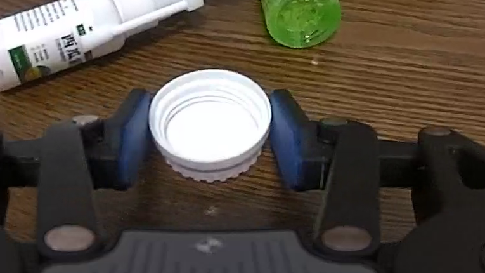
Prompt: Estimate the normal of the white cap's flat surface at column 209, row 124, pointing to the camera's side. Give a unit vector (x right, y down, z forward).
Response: (-0.02, -0.31, -0.95)

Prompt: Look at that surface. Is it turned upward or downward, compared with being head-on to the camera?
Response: Up.

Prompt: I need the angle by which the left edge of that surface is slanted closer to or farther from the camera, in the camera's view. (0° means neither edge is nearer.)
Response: Farther by 5 degrees.

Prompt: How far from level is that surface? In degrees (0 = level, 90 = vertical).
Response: 20 degrees.

